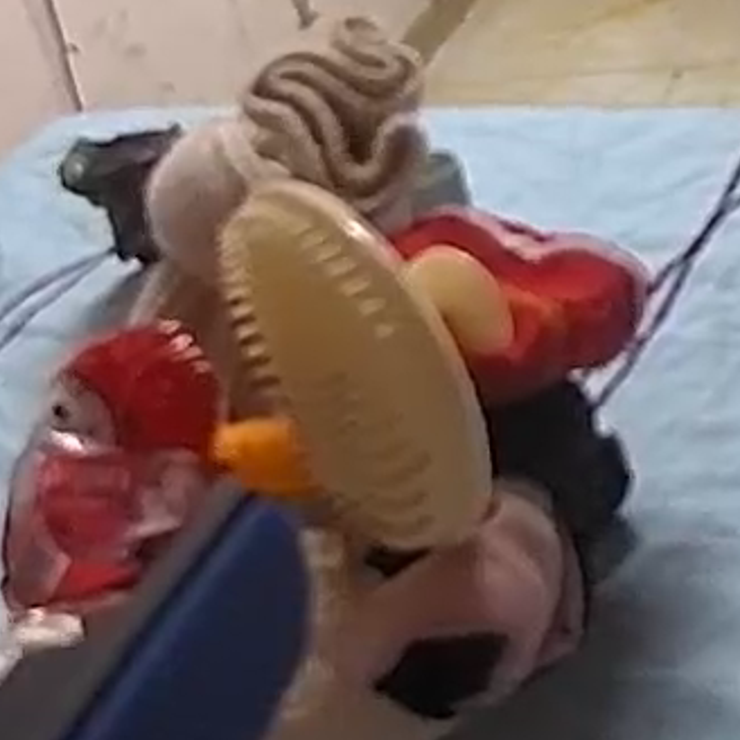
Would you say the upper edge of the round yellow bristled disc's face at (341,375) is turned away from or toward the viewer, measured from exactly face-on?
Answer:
Toward
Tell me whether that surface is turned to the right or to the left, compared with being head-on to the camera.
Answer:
Left
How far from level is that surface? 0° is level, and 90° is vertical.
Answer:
82°
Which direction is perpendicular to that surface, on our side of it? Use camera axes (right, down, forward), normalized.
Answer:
[-0.81, 0.41, -0.42]
